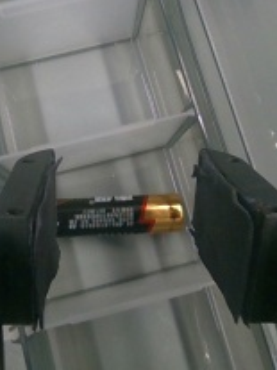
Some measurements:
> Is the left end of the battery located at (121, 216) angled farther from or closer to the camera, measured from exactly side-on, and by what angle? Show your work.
Ends: left (57, 217); right (186, 214)
Axis, right to left (right, down, forward): [-0.99, 0.02, -0.14]
Result: closer by 5 degrees
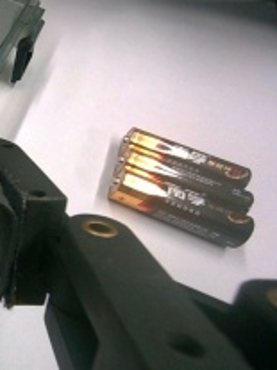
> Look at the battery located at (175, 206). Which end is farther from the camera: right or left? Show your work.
Ends: left (112, 181); right (250, 236)
Axis, right to left (right, down, forward): [-0.88, -0.41, -0.21]
Result: right
